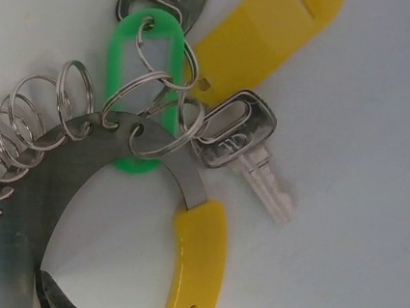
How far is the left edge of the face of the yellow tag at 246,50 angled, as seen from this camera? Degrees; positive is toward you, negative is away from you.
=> 31
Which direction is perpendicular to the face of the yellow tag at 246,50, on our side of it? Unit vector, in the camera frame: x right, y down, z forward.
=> x=0.45, y=0.10, z=-0.89
